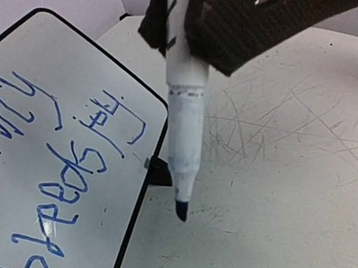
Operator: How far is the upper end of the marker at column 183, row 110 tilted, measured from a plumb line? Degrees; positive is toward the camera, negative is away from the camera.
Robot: -26
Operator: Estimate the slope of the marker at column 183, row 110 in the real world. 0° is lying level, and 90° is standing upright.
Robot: 62 deg
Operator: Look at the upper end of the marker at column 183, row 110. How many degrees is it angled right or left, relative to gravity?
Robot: right by 13 deg
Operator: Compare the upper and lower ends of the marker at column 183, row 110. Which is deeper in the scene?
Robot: the lower end
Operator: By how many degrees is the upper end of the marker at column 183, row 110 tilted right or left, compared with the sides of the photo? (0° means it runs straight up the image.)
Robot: left by 2 deg
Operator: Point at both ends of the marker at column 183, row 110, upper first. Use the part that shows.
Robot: column 178, row 0 and column 185, row 221
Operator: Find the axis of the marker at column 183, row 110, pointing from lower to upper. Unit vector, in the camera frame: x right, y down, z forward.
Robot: x=-0.03, y=-0.96, z=-0.27
